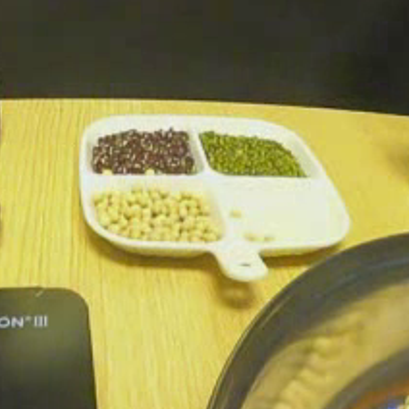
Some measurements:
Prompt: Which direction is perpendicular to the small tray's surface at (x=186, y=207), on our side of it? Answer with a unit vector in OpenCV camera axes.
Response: (0.13, -0.82, -0.56)

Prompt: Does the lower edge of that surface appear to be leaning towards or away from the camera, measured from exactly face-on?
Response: towards the camera

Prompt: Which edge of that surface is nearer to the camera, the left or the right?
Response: the left edge

